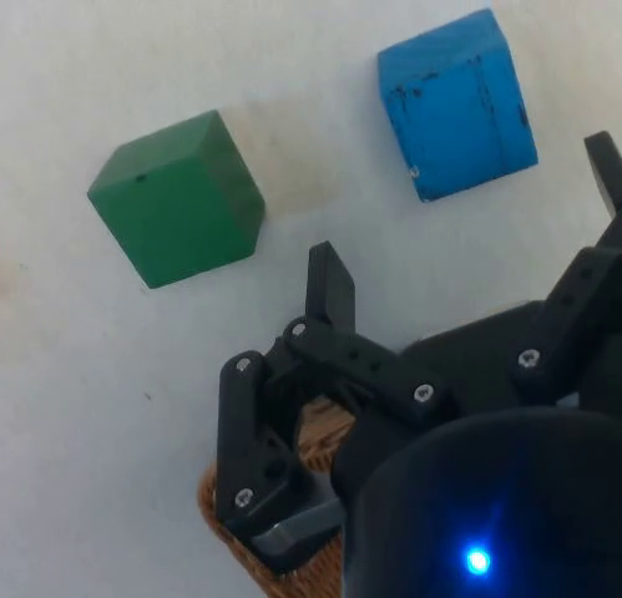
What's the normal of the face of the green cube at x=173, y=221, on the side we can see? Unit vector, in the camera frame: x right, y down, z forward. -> [-0.05, 0.54, -0.84]
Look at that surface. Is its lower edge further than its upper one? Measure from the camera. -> yes
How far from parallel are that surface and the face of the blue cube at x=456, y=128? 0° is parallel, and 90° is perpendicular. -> 1 deg
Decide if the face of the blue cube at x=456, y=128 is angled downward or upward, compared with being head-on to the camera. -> downward
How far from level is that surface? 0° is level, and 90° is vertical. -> 0 deg
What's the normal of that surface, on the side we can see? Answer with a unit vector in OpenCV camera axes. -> [-0.06, 0.54, -0.84]
